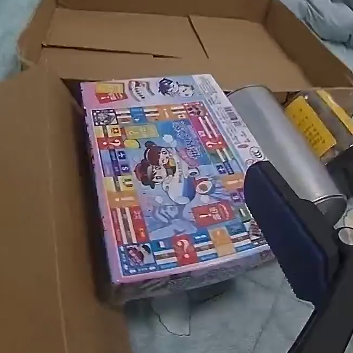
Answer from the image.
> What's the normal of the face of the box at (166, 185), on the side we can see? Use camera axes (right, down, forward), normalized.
(0.18, -0.64, -0.75)
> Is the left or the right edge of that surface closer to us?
Left.
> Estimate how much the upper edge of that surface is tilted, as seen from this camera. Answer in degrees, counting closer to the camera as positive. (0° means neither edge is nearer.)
-39
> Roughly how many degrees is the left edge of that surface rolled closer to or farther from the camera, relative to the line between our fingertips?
2 degrees closer.
